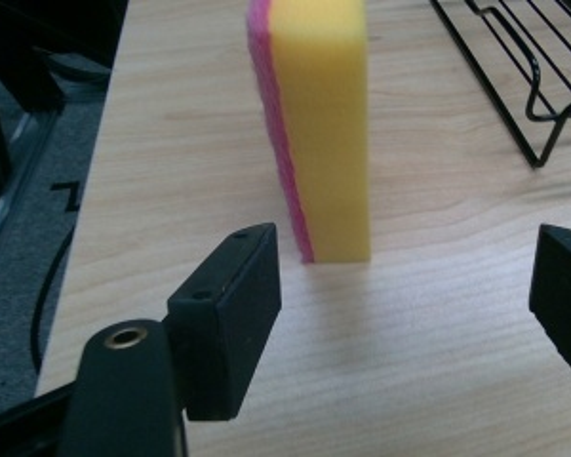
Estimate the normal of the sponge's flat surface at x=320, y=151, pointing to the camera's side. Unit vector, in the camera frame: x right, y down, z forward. [-0.08, 0.82, -0.57]
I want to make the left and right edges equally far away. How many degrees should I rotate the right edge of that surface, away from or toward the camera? Turn it away from the camera by 3°.
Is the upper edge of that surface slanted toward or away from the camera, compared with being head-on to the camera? Toward.
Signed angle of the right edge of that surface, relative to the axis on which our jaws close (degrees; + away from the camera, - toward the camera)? 2
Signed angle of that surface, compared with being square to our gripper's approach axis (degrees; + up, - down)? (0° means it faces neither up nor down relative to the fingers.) -38
